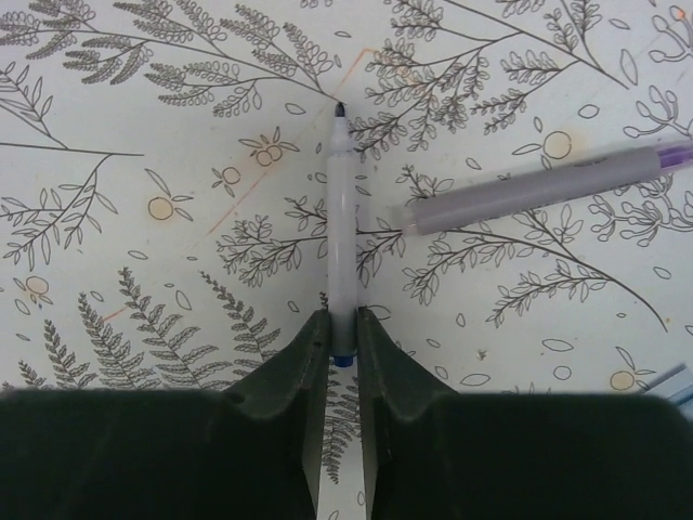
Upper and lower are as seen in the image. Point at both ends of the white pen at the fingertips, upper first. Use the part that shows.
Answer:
(342, 102) and (342, 366)
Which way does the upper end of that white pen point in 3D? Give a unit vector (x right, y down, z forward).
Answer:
[0.00, -0.99, -0.13]
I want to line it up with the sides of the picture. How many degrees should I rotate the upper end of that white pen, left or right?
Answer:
0 degrees.
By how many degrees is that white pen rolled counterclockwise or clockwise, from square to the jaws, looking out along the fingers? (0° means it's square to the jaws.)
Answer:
0 degrees.
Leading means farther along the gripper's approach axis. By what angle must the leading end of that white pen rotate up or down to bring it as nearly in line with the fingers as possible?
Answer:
Turn it 48 degrees down.
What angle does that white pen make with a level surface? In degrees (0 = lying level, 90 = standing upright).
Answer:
4 degrees.
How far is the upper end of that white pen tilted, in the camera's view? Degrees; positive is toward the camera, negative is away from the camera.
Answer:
5
